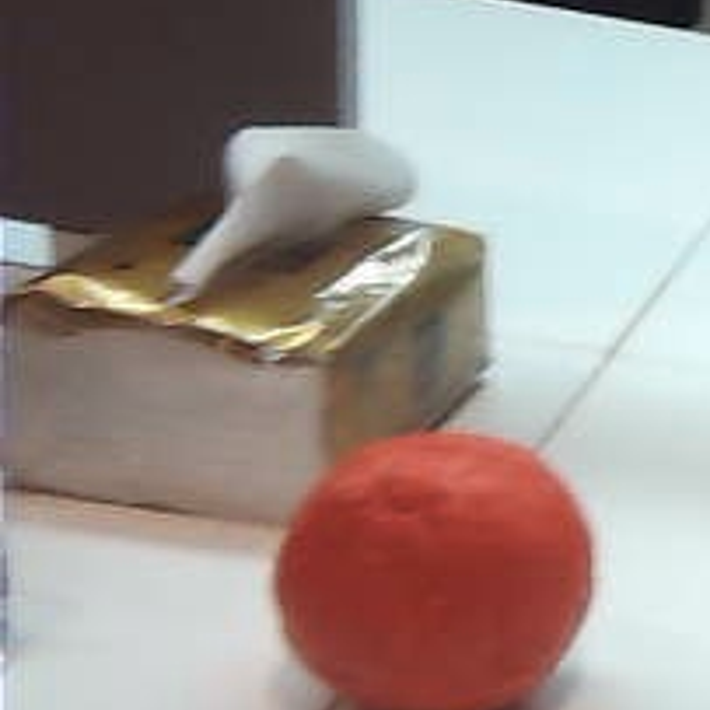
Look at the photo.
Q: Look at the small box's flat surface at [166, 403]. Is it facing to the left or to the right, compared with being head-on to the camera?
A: left
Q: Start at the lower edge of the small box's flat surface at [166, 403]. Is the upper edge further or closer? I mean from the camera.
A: closer
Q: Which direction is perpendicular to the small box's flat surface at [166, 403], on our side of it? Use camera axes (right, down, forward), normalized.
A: (-0.37, 0.34, -0.87)
